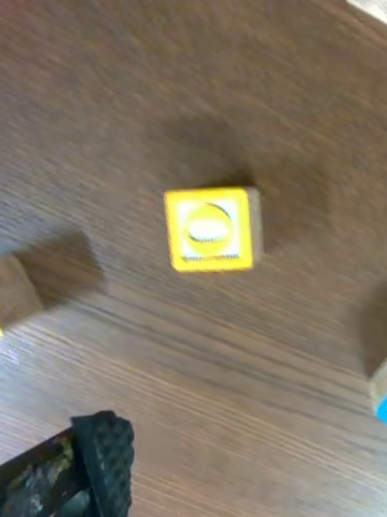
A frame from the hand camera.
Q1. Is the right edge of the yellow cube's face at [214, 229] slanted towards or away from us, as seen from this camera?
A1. towards

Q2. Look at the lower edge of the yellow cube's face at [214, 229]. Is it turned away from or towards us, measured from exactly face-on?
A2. away

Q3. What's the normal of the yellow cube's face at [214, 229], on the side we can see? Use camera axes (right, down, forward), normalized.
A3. (-0.28, 0.20, -0.94)

